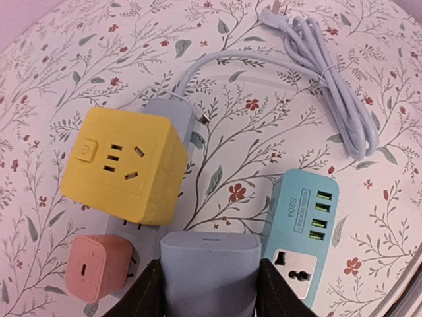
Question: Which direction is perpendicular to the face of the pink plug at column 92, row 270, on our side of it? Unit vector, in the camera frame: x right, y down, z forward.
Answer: x=-0.04, y=-0.27, z=-0.96

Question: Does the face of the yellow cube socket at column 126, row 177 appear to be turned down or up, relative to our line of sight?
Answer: Up

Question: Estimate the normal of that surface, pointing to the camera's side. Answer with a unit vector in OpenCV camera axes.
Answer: x=-0.05, y=-0.30, z=-0.95

